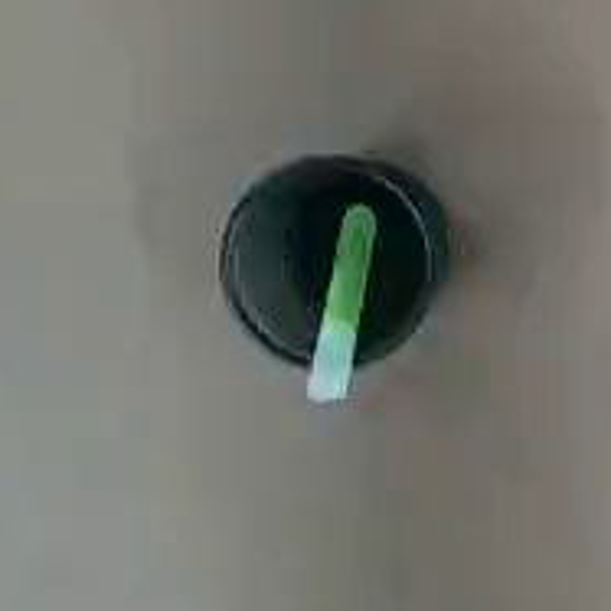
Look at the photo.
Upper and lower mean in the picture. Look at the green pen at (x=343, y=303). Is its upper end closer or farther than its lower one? farther
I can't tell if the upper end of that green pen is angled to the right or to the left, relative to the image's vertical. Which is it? right
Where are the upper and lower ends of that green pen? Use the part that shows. (x=363, y=206) and (x=324, y=401)
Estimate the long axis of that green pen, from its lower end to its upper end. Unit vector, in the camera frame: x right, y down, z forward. x=0.16, y=-0.71, z=0.68
